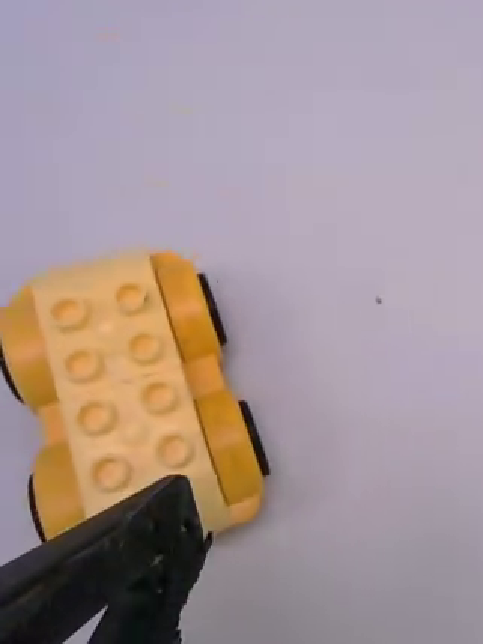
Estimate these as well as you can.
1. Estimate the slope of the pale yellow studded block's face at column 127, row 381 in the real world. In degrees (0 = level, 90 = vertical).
2 degrees
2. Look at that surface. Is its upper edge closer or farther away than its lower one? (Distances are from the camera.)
farther away
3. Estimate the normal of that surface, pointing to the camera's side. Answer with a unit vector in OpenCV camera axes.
(-0.02, -0.32, -0.95)
